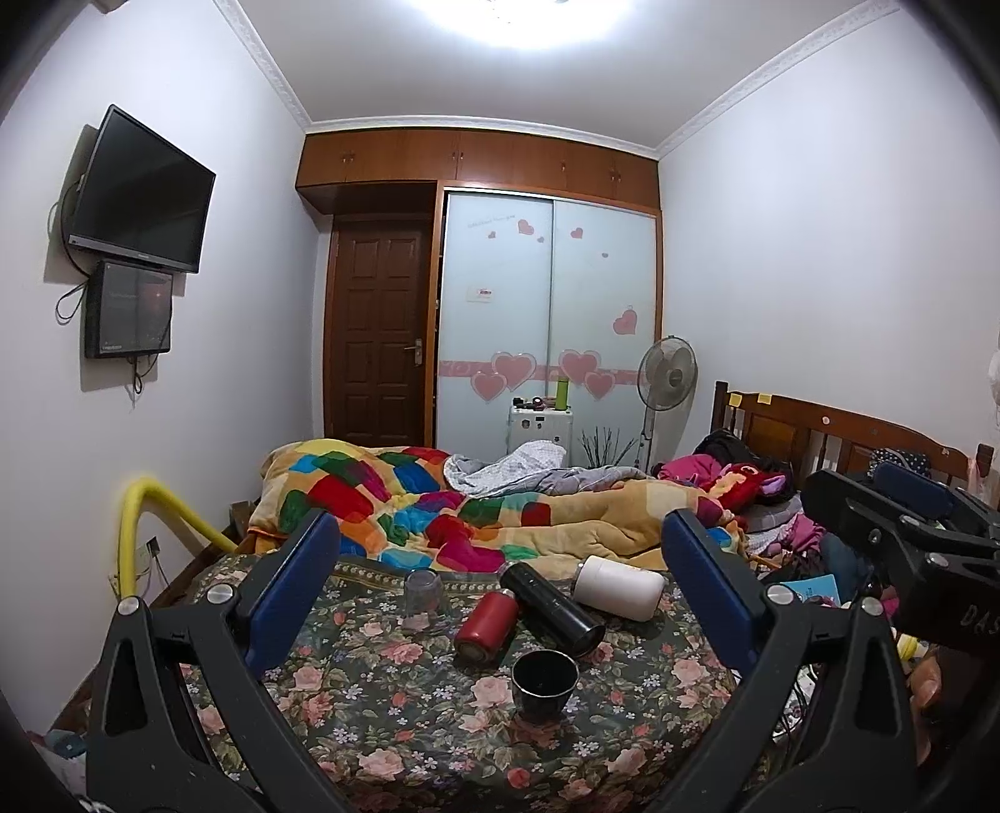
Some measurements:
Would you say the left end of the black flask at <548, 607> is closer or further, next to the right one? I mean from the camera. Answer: further
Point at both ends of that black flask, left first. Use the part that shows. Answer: <505, 563> and <593, 650>
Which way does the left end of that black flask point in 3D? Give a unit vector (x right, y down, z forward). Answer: (-0.49, -0.24, 0.84)
